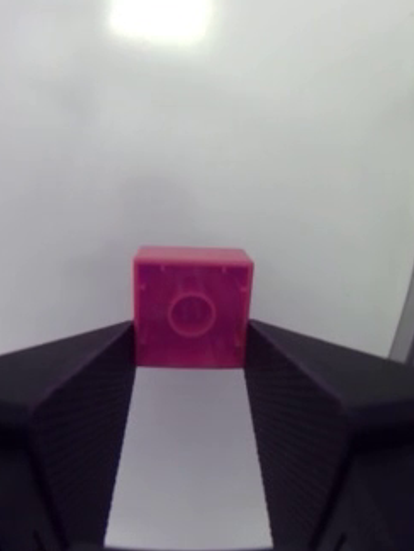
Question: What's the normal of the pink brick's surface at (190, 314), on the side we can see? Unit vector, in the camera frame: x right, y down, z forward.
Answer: x=0.06, y=0.23, z=-0.97

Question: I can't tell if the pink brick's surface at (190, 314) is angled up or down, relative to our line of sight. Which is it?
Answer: Down.

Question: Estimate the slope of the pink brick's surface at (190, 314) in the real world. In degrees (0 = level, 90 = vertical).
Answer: 4°.

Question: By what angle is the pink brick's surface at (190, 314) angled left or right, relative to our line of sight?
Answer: Right by 1°.

